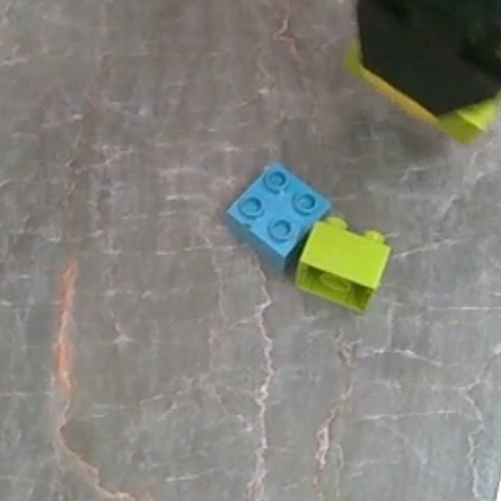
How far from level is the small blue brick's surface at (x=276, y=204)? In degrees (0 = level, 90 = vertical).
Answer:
1 degree
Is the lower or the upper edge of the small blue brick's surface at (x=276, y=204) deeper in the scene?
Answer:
upper
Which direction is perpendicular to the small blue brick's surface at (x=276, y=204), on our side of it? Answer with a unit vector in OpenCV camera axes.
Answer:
(-0.01, -0.36, -0.93)
